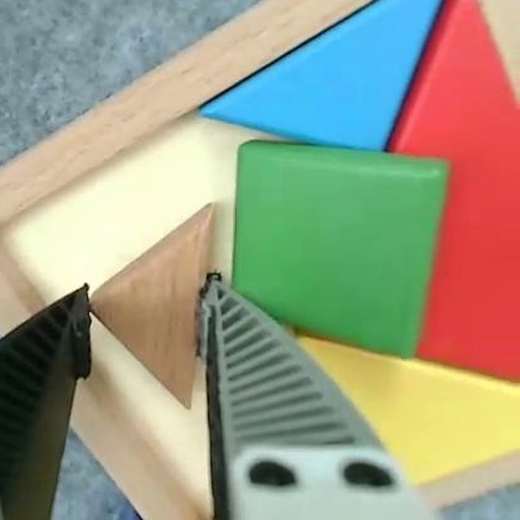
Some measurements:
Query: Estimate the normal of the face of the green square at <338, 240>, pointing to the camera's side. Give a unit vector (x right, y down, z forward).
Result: [-0.15, 0.40, -0.91]
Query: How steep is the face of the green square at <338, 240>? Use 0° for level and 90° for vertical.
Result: 16°
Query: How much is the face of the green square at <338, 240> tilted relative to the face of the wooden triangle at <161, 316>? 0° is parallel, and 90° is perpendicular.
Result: 20°
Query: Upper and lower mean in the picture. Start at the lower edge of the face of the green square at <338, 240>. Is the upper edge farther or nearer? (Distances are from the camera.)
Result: nearer
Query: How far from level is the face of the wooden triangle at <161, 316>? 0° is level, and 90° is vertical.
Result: 4°
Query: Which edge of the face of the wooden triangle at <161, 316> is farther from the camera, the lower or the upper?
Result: lower
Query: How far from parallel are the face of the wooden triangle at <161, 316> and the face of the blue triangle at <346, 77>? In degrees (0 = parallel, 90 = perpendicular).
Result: 6°
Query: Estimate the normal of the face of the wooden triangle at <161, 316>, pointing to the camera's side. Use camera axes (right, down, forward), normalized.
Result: [0.20, 0.42, -0.88]
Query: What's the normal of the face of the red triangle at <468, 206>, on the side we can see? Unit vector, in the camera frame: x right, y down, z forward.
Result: [0.15, 0.40, -0.90]
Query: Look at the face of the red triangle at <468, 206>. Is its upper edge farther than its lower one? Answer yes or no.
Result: no
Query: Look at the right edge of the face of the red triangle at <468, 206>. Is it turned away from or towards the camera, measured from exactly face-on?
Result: away
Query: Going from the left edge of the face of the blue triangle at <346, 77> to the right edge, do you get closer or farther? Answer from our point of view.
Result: farther
